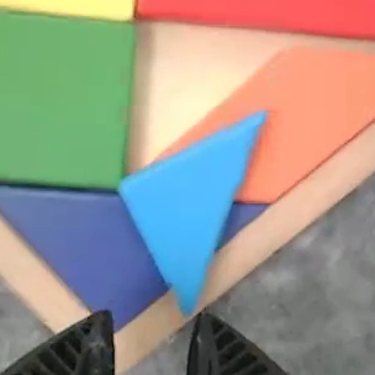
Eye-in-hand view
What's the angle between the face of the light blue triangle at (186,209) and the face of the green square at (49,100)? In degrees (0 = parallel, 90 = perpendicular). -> 5°
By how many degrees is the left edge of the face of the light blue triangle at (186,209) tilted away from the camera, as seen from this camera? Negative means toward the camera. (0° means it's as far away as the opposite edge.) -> -2
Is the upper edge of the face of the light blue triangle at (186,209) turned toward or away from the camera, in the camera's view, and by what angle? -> 12° toward the camera
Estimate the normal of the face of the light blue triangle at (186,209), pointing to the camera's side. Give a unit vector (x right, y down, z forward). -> x=0.03, y=0.16, z=-0.99
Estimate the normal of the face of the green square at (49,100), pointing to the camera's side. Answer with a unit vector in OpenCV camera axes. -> x=0.11, y=0.17, z=-0.98
